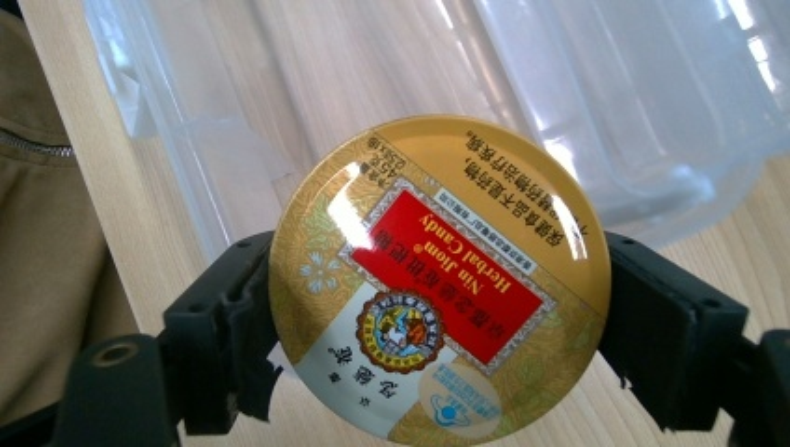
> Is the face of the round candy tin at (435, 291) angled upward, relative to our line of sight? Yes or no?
No.
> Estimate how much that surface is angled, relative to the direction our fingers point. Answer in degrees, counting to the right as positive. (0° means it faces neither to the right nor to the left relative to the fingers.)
-3
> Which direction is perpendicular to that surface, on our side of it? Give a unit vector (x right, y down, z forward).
(-0.04, 0.12, -0.99)
